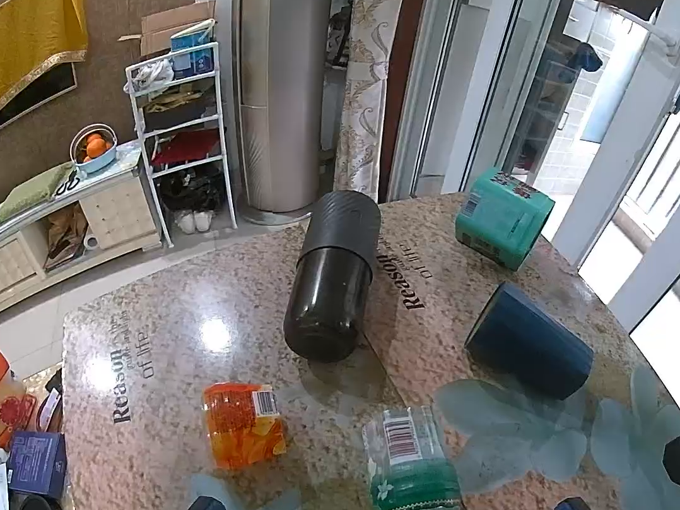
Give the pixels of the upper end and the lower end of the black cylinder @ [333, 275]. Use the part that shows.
[351, 191] and [318, 361]
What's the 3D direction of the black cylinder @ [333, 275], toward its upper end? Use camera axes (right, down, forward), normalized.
x=0.14, y=-0.77, z=0.62
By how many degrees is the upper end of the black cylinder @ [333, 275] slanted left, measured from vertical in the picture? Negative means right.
-11
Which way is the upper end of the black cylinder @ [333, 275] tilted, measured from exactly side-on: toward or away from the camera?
away
